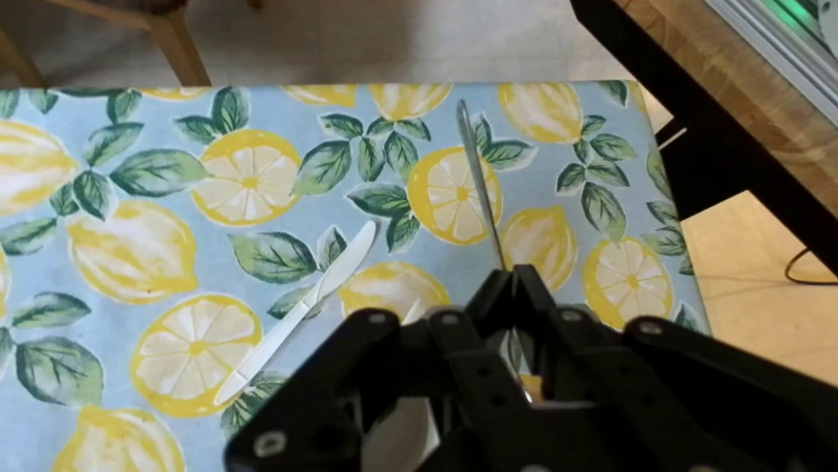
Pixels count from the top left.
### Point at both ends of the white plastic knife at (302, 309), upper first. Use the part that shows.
(379, 226) and (214, 404)

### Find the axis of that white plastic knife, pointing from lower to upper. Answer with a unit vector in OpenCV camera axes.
x=0.62, y=-0.71, z=0.33

